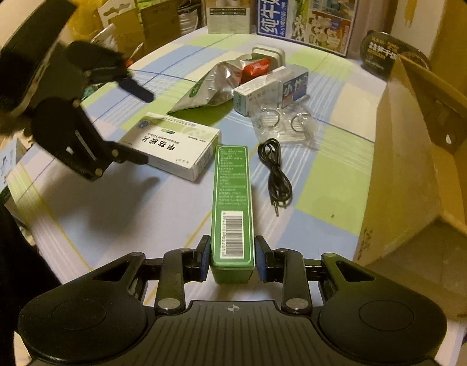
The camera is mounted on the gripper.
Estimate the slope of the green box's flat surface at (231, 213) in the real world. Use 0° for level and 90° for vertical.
3 degrees.
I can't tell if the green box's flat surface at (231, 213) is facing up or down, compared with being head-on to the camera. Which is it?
Up.
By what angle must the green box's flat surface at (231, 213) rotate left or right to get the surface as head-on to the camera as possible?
Turn it right by 2 degrees.
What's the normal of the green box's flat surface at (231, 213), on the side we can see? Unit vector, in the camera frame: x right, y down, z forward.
[-0.03, -0.61, -0.79]
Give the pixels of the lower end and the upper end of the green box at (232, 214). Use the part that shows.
(233, 283) and (231, 145)
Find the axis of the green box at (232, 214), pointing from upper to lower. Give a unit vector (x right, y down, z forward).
[0.01, 0.79, -0.61]
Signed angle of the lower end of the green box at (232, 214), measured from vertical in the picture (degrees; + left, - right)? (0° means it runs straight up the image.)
-1
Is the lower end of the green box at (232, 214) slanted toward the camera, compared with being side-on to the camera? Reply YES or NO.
YES
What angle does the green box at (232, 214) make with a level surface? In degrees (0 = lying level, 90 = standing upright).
3 degrees.
